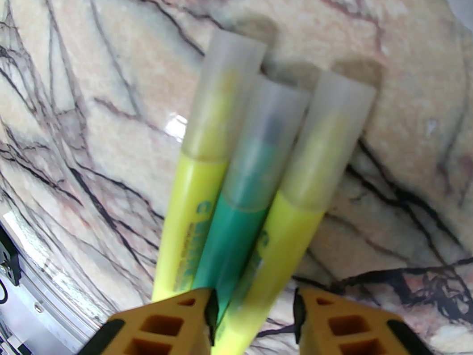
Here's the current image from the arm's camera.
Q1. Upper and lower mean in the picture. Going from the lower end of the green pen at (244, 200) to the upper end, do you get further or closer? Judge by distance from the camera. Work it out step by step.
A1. Ends: upper (285, 83); lower (204, 313)
Axis, lower to upper (right, down, forward): [0.28, -0.87, -0.41]
Result: closer

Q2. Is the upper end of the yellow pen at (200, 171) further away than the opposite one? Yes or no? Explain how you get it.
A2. Ends: upper (238, 35); lower (169, 305)
Axis, lower to upper (right, down, forward): [0.27, -0.87, -0.41]
Result: no

